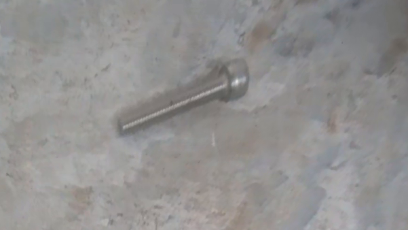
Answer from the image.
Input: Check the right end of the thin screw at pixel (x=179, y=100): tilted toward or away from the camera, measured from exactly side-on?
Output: away from the camera
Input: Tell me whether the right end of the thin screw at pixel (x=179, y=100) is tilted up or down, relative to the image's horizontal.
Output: up
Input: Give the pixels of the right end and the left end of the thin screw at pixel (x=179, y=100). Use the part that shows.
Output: (x=248, y=72) and (x=116, y=126)
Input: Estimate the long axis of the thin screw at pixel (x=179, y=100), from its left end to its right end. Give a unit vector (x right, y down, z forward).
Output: [0.89, -0.24, 0.40]
